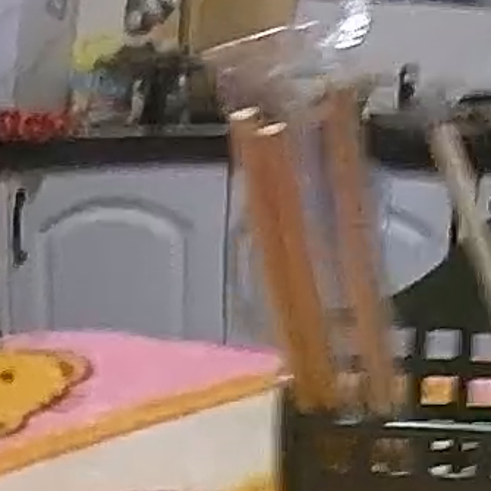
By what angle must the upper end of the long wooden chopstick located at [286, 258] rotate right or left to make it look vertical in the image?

turn it 12 deg right

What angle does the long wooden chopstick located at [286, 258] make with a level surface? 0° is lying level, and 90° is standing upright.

63 deg

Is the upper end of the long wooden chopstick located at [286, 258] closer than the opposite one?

yes

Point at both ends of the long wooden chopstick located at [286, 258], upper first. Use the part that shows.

[255, 106] and [321, 411]

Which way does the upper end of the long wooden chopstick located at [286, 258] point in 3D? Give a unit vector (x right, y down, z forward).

[-0.22, -0.84, -0.50]

